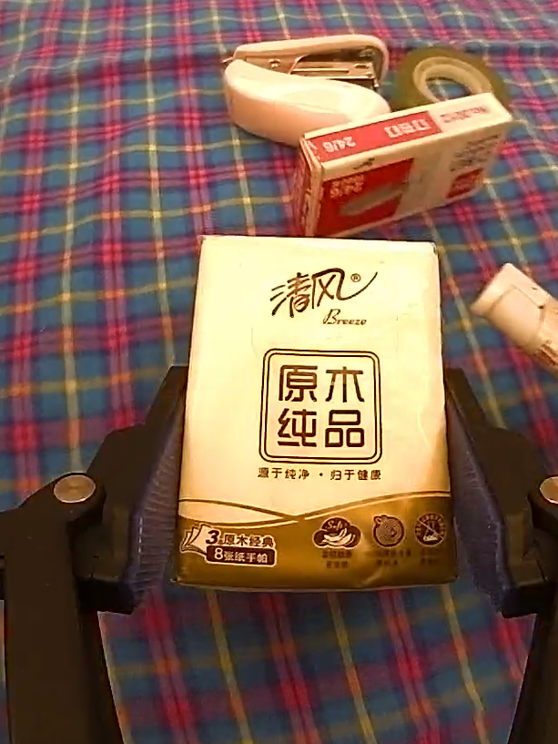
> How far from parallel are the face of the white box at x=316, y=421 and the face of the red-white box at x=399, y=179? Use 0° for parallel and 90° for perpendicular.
84 degrees.
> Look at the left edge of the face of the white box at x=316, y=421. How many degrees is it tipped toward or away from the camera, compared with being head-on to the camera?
Toward the camera by 5 degrees.
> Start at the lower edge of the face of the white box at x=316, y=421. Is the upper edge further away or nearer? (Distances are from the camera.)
Further away.
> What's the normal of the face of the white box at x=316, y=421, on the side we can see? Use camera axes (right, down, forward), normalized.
x=0.02, y=-0.27, z=-0.96
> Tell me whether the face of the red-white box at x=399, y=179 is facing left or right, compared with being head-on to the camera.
Right.
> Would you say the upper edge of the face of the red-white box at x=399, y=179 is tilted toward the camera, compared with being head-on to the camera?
Yep.
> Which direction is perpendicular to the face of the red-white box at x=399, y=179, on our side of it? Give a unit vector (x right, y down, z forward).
x=0.39, y=0.86, z=-0.35
